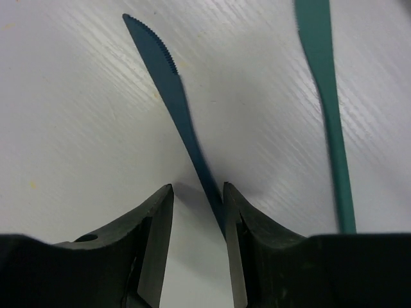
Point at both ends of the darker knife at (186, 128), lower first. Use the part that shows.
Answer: (230, 236) and (137, 8)
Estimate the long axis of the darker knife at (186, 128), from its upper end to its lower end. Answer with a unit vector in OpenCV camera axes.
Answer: x=0.35, y=0.89, z=0.30
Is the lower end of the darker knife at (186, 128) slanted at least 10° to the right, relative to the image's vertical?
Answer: yes
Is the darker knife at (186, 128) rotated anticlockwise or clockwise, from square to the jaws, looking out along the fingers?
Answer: anticlockwise
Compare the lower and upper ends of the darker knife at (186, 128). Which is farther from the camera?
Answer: the lower end
